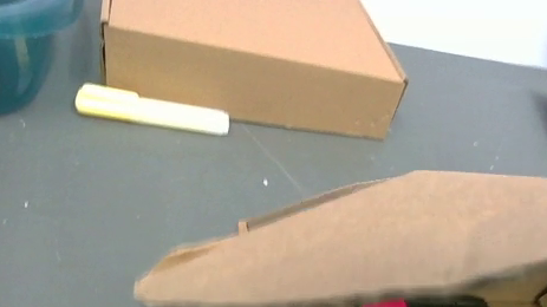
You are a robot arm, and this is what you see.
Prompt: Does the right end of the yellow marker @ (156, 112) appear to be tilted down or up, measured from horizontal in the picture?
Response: Down

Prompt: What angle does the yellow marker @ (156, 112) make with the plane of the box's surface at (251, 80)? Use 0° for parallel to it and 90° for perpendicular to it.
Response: 0 degrees

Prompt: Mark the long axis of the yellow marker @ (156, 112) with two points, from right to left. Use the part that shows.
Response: (229, 125) and (75, 97)

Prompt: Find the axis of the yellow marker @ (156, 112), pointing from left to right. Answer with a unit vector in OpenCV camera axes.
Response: x=0.96, y=0.15, z=0.26

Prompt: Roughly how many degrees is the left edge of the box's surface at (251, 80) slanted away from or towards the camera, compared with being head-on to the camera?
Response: 7 degrees towards the camera

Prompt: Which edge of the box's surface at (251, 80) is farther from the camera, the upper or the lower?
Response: The lower edge

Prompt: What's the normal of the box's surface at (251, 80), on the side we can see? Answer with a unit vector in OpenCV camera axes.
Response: x=0.15, y=0.52, z=-0.84

